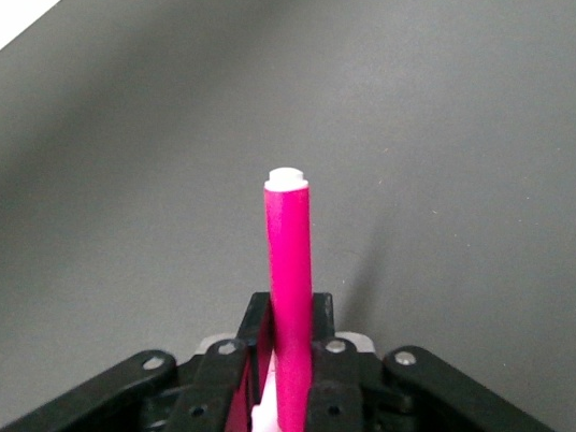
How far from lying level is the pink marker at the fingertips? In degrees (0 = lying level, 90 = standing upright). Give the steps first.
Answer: Ends: lower (297, 431); upper (285, 168)
Axis, upper to lower (right, down, forward): [0.05, 0.99, 0.14]
Up: [-0.08, -0.42, -0.91]
Result: 33 degrees
